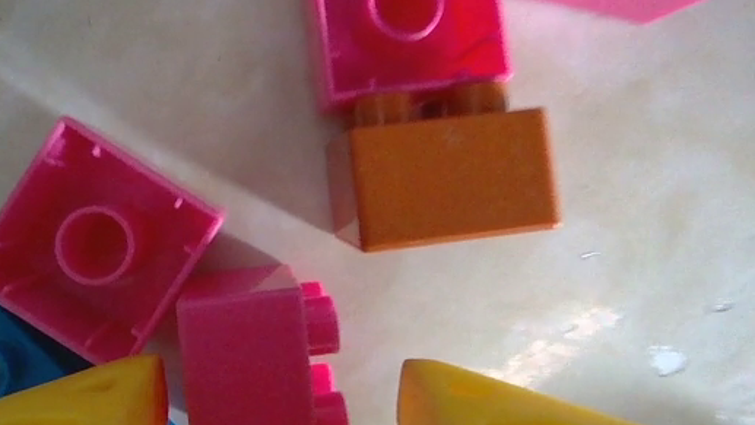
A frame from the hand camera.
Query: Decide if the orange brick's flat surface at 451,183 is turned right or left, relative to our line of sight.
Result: Right
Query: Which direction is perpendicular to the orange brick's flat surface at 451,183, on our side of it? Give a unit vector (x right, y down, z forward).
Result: (0.20, 0.04, -0.98)
